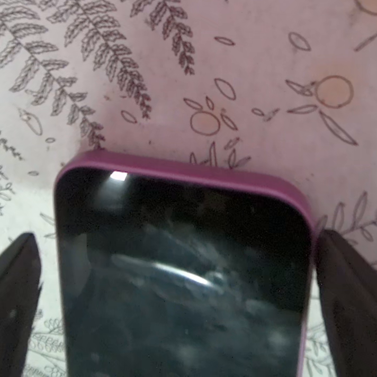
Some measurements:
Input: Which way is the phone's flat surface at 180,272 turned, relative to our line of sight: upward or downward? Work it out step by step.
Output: Normal (right, down, forward): (-0.22, 0.53, -0.82)
Result: downward
